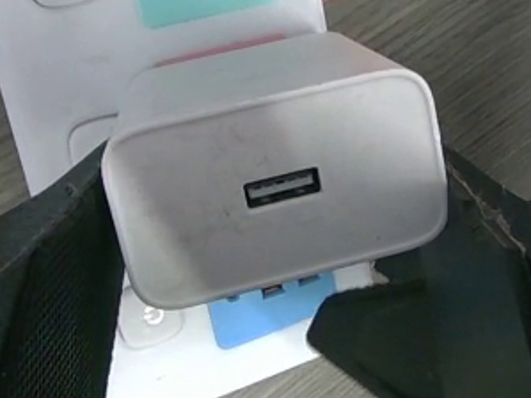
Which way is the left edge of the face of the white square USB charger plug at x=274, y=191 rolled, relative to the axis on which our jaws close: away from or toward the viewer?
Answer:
toward
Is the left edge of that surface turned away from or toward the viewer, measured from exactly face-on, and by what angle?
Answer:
toward by 8 deg
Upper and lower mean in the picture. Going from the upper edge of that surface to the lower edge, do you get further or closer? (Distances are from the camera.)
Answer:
further
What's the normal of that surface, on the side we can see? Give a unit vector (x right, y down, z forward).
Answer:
x=0.12, y=0.31, z=-0.94
